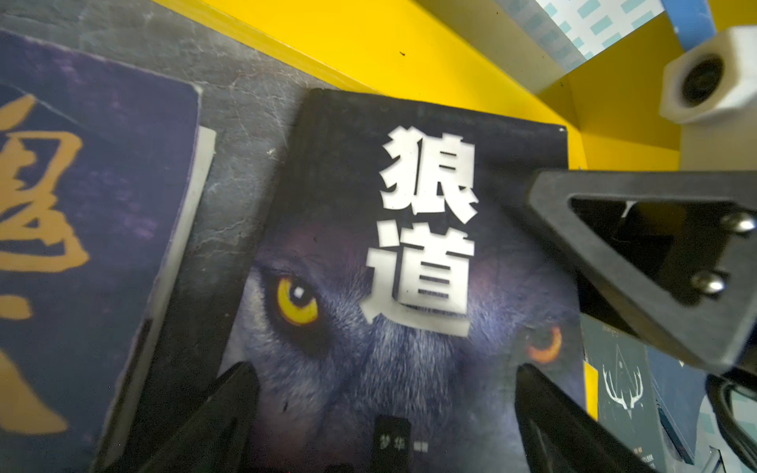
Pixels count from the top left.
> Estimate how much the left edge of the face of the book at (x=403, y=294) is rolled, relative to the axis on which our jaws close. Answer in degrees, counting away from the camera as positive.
-5
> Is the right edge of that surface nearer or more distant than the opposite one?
more distant
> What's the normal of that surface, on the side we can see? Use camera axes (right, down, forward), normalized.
(0.08, -0.30, -0.95)
